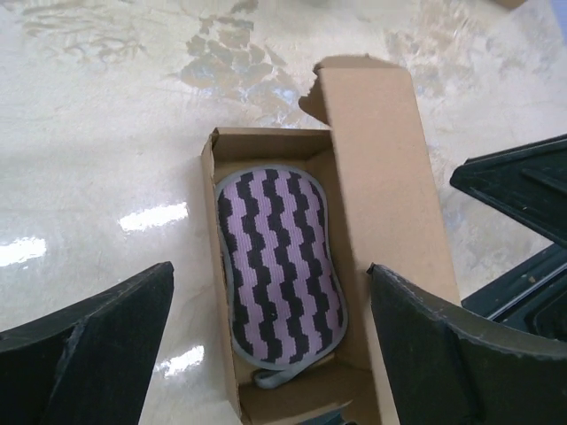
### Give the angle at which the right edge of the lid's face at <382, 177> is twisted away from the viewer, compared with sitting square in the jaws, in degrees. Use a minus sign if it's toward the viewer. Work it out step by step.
Normal (right, down, forward): x=0.26, y=-0.18, z=-0.95
Line between the fingertips: x=1.00, y=0.00, z=0.00
Result: 15

